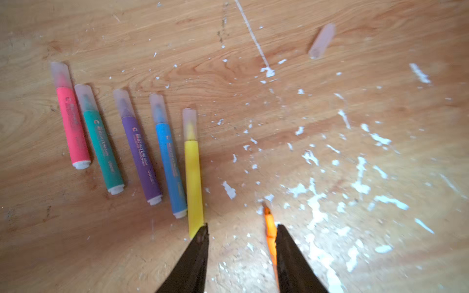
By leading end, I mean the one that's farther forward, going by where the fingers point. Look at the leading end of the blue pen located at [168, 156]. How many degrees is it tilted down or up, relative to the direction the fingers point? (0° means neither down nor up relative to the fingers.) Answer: up by 51 degrees
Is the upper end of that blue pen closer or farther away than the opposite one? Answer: farther away
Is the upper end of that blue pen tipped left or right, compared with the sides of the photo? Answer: left
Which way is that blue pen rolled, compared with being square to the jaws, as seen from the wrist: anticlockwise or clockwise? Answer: anticlockwise
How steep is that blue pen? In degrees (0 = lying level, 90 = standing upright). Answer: 1 degree
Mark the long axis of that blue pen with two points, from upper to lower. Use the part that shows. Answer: [155, 93] and [181, 218]
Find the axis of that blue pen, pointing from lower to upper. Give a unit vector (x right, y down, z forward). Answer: [-0.29, -0.94, 0.18]
